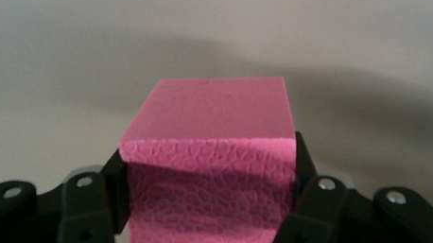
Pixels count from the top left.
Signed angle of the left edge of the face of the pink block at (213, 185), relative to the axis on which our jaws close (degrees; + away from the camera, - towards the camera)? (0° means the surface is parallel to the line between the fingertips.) 1
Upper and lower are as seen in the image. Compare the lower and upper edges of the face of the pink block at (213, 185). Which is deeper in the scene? Lower.
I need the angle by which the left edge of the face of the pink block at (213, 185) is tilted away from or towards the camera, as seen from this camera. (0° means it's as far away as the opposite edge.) Away by 6 degrees.
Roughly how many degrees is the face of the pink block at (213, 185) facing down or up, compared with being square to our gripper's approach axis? Down by 5 degrees.
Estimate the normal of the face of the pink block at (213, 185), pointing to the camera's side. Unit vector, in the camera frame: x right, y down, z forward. x=-0.08, y=0.42, z=-0.90
